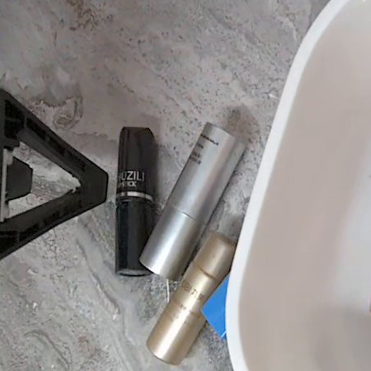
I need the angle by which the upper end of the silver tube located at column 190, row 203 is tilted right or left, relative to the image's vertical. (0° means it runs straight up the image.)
27 degrees right
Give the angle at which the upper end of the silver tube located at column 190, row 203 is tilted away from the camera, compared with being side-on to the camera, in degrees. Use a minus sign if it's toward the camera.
-4
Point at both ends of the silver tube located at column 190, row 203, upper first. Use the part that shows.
column 227, row 131 and column 155, row 274
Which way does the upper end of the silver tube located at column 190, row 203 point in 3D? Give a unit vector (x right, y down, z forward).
x=0.48, y=-0.88, z=-0.04
